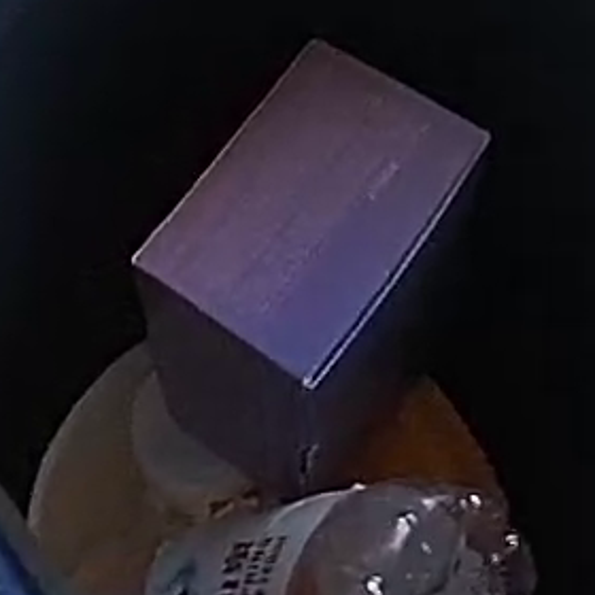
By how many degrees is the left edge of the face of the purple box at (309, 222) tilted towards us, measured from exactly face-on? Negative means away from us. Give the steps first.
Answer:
Normal (right, down, forward): (0.07, -0.41, -0.91)
Result: 5
